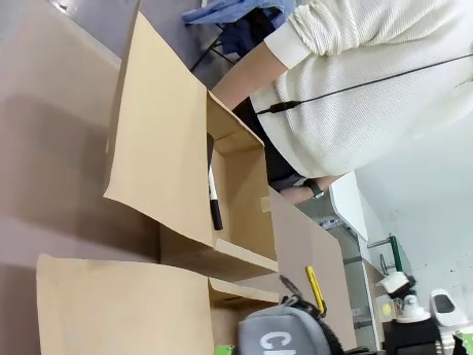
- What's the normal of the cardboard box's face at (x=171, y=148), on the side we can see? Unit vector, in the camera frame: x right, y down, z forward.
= x=0.93, y=-0.22, z=-0.30
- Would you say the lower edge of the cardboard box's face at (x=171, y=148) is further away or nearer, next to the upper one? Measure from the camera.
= Nearer
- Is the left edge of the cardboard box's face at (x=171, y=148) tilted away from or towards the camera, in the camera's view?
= Towards
